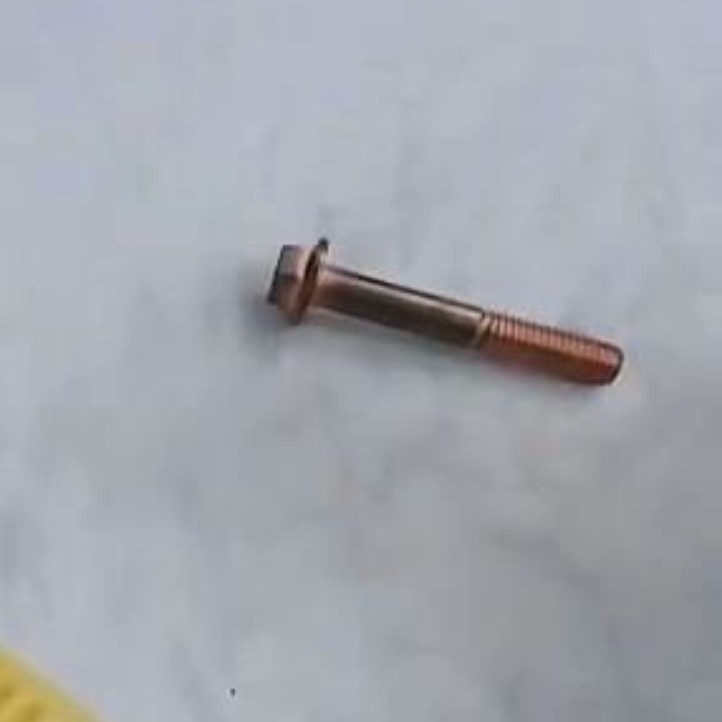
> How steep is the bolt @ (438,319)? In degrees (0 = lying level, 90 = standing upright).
5 degrees
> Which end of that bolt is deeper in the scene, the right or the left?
Right
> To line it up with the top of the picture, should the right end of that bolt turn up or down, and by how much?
Turn it 17 degrees up
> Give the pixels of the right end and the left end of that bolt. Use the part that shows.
(620,373) and (275,271)
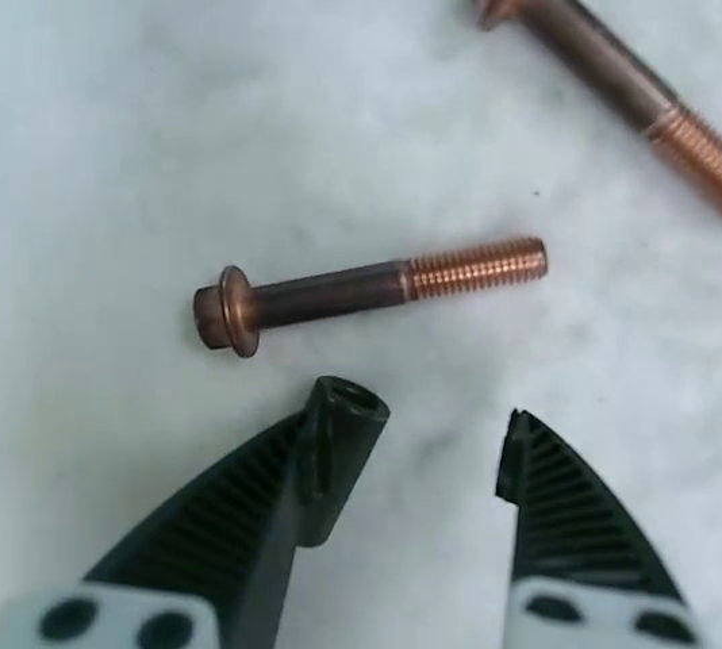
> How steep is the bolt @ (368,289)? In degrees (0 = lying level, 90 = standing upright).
4 degrees
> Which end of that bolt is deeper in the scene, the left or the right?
Left
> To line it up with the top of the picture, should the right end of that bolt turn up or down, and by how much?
Turn it 11 degrees down
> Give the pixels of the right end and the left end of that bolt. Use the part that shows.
(546,255) and (195,321)
